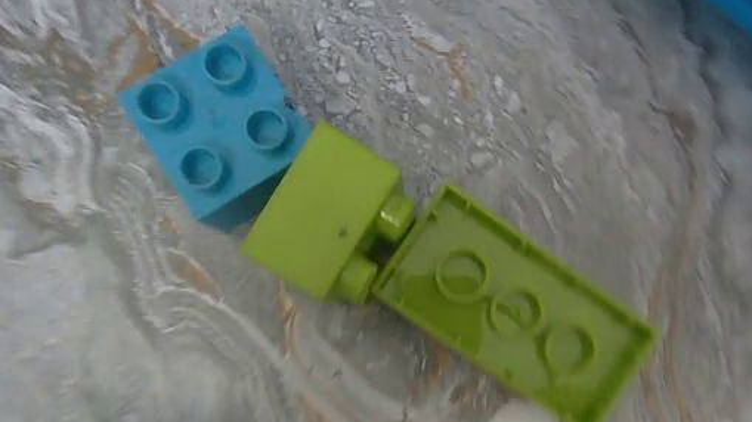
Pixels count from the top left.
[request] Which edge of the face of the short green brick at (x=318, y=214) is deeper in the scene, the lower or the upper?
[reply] upper
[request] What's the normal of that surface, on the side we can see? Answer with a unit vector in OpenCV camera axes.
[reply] x=-0.07, y=-0.19, z=-0.98
